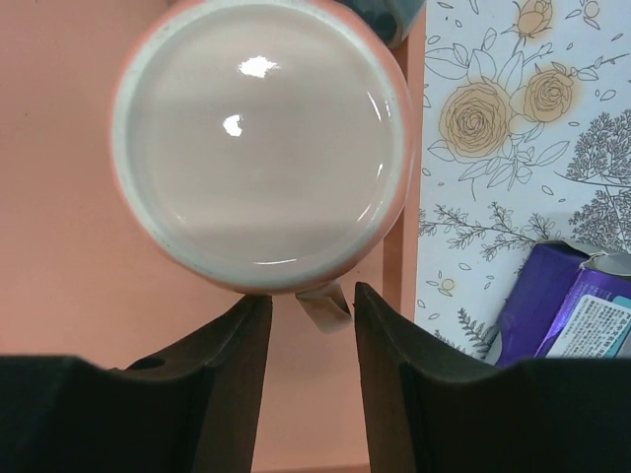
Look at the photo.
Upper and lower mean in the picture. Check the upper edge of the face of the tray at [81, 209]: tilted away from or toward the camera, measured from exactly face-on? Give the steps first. Normal (right, down, forward): x=0.08, y=0.27, z=-0.96
Result: toward
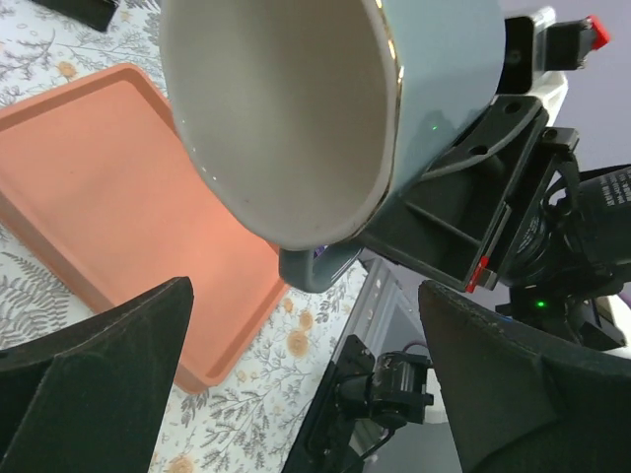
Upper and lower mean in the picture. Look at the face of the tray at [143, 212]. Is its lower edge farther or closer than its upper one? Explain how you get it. Normal (right, down, forward): x=0.71, y=-0.33, z=-0.63
Result: closer
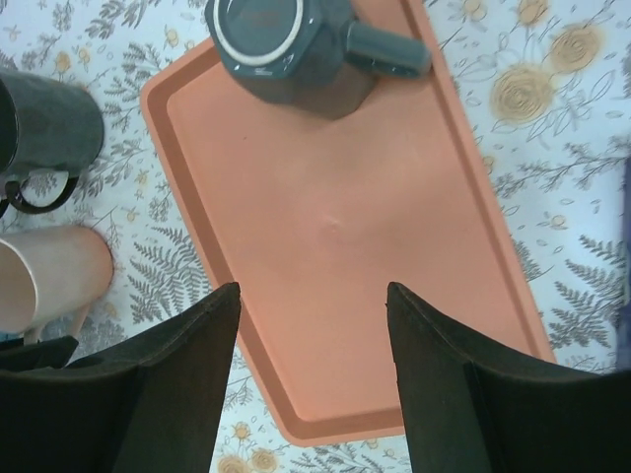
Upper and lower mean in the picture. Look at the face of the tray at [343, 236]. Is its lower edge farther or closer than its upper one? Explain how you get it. Normal (right, down, forward): x=-0.29, y=0.19, z=-0.94
Result: farther
